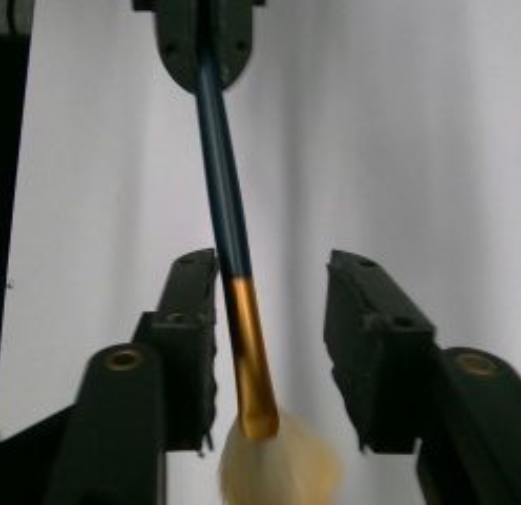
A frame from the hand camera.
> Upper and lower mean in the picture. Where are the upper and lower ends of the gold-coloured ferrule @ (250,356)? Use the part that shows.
(239,278) and (262,440)
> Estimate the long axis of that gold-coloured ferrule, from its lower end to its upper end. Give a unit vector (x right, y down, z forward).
(-0.15, -0.98, 0.14)
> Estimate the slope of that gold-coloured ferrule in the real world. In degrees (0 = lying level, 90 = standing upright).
2°
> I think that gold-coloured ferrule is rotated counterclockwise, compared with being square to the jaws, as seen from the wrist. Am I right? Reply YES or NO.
YES
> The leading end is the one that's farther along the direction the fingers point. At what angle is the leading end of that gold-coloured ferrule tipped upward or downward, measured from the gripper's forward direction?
up by 63°
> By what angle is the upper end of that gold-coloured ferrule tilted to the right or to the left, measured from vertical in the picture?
left by 8°
